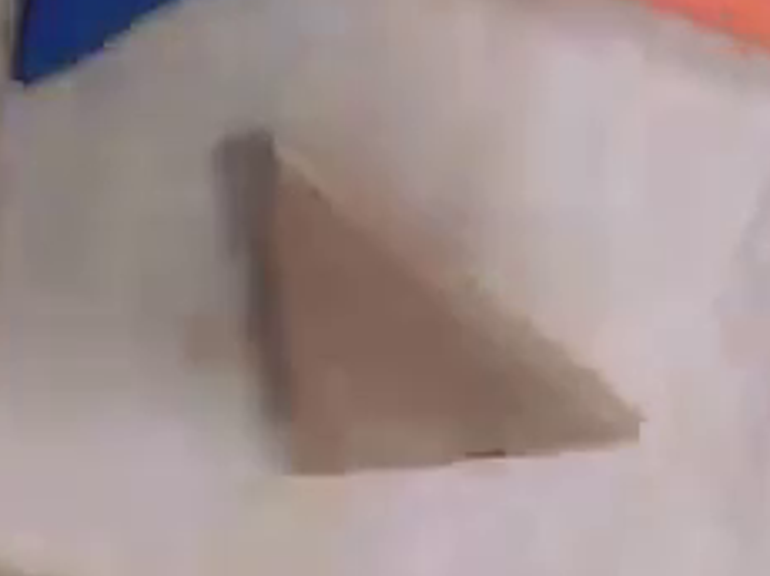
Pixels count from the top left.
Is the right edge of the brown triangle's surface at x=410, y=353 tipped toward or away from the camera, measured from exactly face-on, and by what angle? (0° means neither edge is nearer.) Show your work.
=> Normal (right, down, forward): (-0.10, 0.19, -0.98)
Result: 5 deg toward.
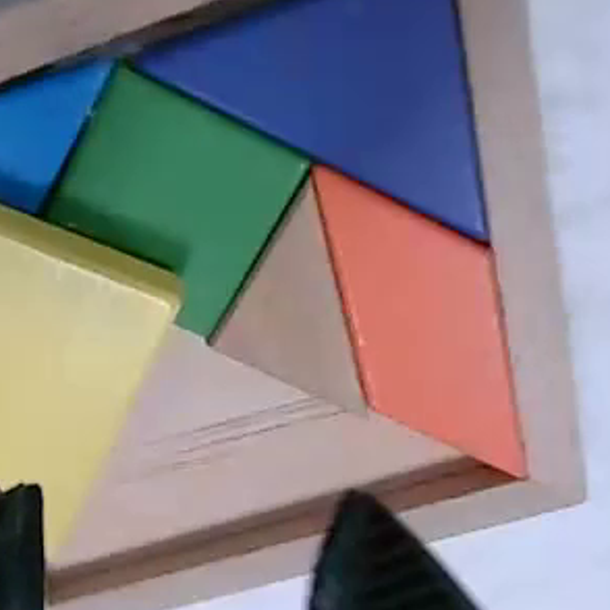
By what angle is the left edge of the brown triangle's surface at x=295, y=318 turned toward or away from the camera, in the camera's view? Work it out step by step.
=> Normal (right, down, forward): (0.11, 0.36, -0.93)
Result: 6 deg toward.
